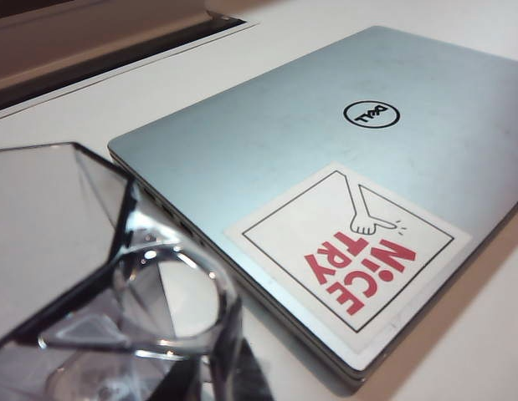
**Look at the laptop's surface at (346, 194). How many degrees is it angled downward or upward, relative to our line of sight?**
49 deg up

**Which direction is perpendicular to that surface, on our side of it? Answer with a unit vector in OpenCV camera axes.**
(-0.05, -0.73, -0.68)

